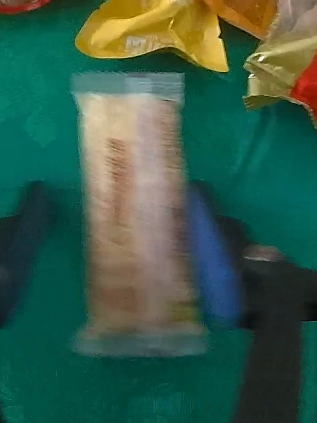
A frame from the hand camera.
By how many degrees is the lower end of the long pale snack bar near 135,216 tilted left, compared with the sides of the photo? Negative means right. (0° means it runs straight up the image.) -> -3
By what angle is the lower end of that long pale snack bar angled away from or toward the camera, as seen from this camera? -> 4° toward the camera
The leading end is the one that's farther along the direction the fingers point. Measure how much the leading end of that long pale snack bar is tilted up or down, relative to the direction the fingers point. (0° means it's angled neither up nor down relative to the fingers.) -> 52° up
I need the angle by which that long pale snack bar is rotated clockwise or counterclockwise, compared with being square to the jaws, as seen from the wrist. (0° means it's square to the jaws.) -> 3° counterclockwise
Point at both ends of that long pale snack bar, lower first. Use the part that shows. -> 142,360 and 126,70
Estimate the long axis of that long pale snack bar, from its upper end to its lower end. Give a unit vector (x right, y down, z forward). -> [0.07, 1.00, -0.06]
